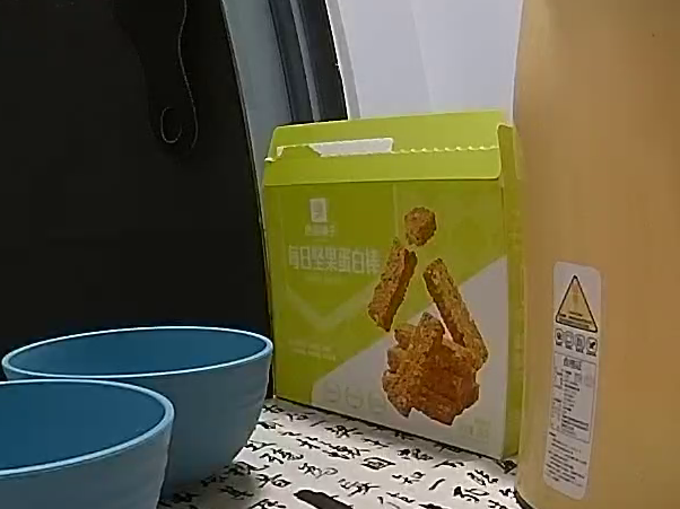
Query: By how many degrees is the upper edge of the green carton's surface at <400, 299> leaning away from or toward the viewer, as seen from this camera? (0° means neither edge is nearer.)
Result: Toward by 5 degrees
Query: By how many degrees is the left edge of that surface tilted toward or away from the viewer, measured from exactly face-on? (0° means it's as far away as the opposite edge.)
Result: Away by 38 degrees
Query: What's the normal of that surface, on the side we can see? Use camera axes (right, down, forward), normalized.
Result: [-0.66, 0.05, -0.75]
